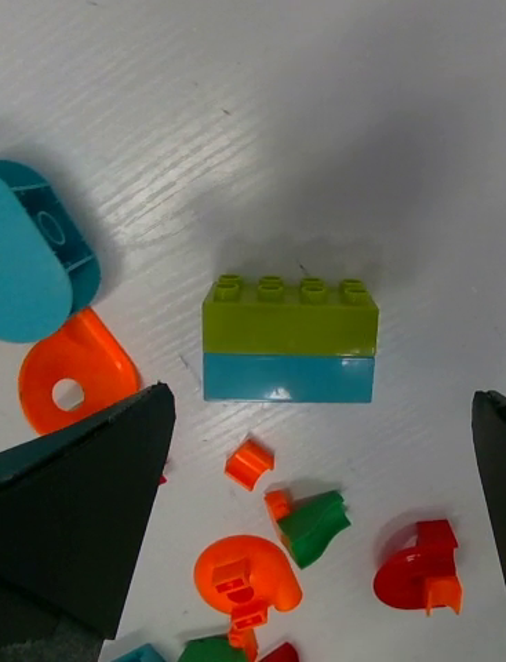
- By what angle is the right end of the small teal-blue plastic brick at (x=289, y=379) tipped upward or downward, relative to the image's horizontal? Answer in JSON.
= {"direction": "down", "degrees": 1}
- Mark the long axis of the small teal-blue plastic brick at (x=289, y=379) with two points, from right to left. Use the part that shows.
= (x=374, y=381) and (x=203, y=377)
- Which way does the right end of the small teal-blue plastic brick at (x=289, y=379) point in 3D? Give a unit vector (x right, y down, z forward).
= x=1.00, y=0.03, z=-0.04
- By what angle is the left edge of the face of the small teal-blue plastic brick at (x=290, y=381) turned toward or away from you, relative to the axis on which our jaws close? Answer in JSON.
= {"direction": "toward", "degrees": 7}
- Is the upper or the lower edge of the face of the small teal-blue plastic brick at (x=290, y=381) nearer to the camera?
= The upper edge
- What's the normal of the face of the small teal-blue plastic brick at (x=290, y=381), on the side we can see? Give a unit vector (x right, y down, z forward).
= x=-0.05, y=0.31, z=-0.95
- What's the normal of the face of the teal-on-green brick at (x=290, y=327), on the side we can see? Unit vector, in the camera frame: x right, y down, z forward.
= x=-0.05, y=0.29, z=-0.95
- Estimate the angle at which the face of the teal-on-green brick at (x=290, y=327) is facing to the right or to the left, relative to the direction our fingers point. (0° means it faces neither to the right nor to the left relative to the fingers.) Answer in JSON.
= {"direction": "right", "degrees": 8}
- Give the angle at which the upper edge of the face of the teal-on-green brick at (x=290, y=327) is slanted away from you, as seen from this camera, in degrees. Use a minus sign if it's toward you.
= -17
